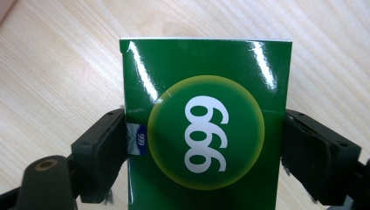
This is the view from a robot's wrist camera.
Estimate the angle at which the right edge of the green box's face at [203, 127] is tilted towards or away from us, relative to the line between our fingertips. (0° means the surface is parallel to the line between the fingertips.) towards by 1°
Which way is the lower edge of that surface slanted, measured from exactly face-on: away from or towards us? away
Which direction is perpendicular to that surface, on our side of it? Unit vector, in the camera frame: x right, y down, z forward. [-0.02, 0.17, -0.99]
